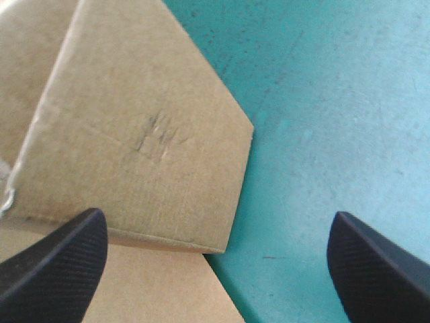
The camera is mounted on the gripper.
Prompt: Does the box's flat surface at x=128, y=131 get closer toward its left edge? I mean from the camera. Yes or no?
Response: Yes

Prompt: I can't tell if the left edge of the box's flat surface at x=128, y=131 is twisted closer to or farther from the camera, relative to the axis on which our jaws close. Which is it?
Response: Closer to the camera

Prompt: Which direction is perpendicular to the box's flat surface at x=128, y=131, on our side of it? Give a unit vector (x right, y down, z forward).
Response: [0.88, 0.14, -0.45]

